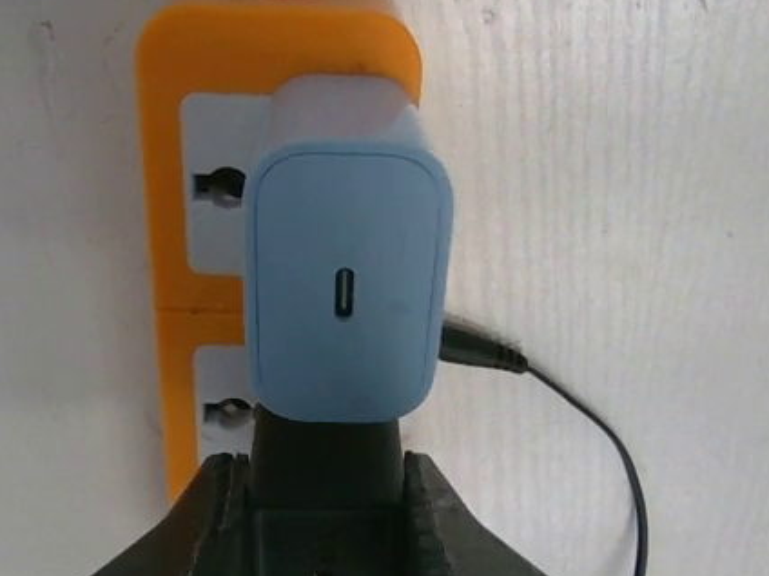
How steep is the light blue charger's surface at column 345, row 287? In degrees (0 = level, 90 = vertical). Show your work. Normal (right, down, forward): (0.05, 0.33, -0.94)
Up: (0.04, 0.44, -0.90)
Result: 7°
